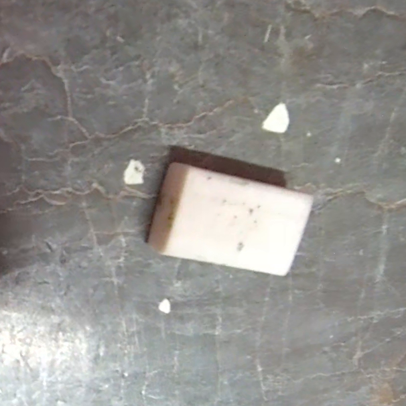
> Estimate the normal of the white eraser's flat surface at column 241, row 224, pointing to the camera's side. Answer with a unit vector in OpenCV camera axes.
x=0.61, y=0.21, z=-0.76
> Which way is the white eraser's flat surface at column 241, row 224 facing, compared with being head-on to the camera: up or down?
Down
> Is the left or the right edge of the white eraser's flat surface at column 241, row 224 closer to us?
The left edge
